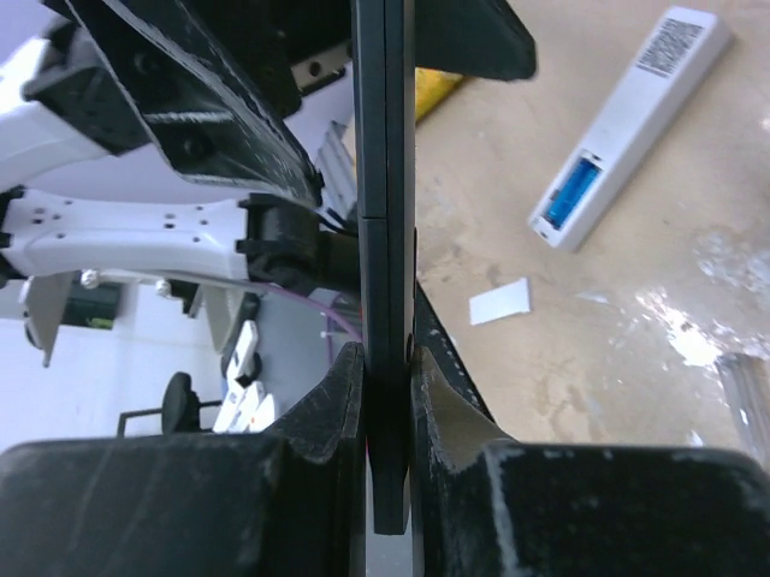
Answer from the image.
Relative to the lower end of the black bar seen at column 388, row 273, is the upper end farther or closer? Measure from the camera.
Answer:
Closer
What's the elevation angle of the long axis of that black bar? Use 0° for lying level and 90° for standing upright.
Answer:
20 degrees
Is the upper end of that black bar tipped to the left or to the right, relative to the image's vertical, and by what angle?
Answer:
0 degrees
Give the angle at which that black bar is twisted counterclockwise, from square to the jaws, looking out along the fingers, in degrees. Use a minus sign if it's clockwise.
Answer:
0
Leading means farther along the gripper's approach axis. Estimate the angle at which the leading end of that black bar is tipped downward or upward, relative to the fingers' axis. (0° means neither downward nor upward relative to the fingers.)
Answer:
59 degrees up
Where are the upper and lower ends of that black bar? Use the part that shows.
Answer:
column 387, row 0 and column 389, row 533
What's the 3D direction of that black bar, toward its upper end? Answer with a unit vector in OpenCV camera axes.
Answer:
[0.00, -0.95, -0.31]
